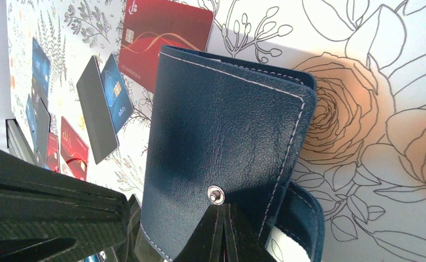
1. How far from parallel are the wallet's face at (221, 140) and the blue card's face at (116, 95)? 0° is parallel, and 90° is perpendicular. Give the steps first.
Normal (right, down, forward): (-0.63, 0.15, -0.76)
Other normal: (-0.68, 0.09, -0.73)
Result: 5°.
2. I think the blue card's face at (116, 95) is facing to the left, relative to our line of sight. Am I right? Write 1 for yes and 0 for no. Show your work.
Normal (right, down, forward): (-0.68, 0.09, -0.73)
Result: 1
